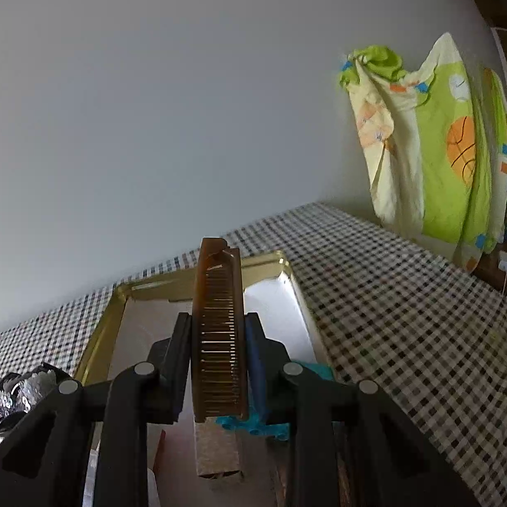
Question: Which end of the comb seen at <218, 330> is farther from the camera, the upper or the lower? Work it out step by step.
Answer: Ends: upper <218, 238>; lower <218, 422>
Axis, lower to upper (right, down, forward): (-0.09, -0.78, 0.62)
Result: upper

